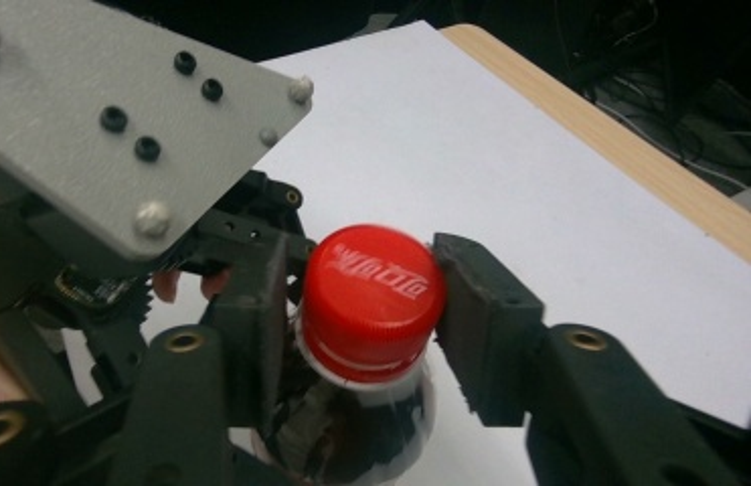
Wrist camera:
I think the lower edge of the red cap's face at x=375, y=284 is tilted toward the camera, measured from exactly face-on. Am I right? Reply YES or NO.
YES
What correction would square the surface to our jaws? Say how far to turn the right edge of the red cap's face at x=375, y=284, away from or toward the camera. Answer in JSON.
{"turn": "toward", "degrees": 6}
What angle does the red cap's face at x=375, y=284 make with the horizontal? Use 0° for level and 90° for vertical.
8 deg.
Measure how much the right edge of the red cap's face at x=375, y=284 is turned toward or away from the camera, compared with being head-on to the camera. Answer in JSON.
{"direction": "away", "degrees": 15}
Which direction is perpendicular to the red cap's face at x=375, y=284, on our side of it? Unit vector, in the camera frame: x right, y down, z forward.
x=0.20, y=-0.68, z=-0.70
